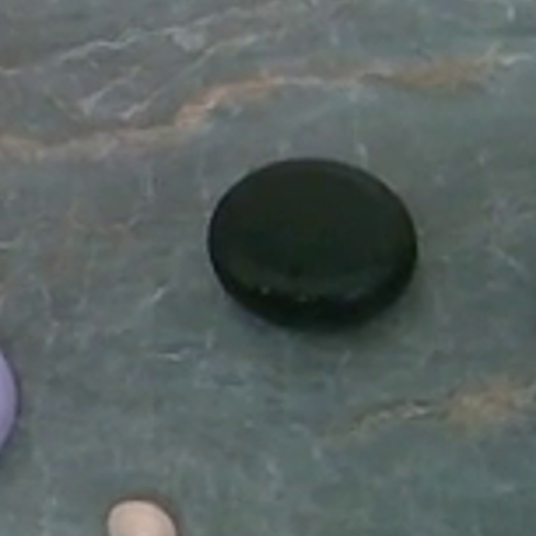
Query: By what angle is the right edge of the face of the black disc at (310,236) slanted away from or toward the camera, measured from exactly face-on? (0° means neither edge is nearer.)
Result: toward the camera by 5°
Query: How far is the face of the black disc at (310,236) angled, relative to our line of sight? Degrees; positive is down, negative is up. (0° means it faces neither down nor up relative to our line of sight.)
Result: -29
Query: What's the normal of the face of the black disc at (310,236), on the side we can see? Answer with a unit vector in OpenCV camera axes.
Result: [-0.10, -0.46, -0.88]
